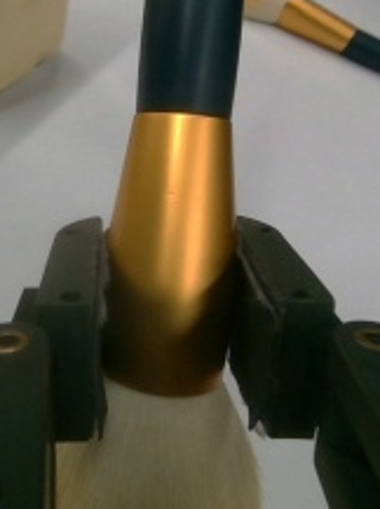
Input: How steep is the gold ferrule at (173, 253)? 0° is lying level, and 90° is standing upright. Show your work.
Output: Ends: upper (180, 113); lower (165, 395)
Axis, lower to upper (right, down, forward): x=0.06, y=-0.99, z=-0.08
Up: x=0.30, y=-0.50, z=-0.81
Result: 36 degrees
